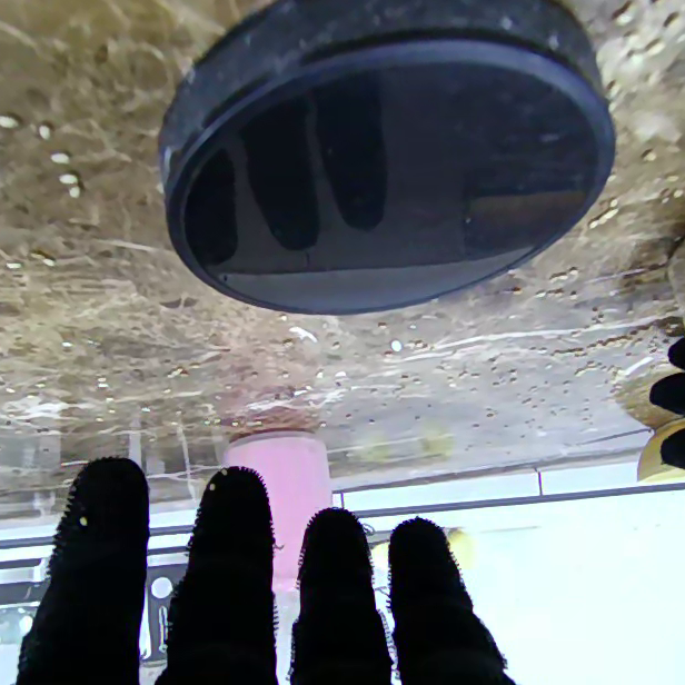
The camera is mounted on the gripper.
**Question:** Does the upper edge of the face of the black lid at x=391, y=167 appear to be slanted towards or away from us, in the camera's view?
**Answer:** Towards.

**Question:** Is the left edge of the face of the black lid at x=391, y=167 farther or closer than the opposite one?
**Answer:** Closer.

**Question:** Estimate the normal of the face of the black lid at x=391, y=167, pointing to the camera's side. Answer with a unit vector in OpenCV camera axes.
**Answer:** [0.14, 0.91, -0.39]

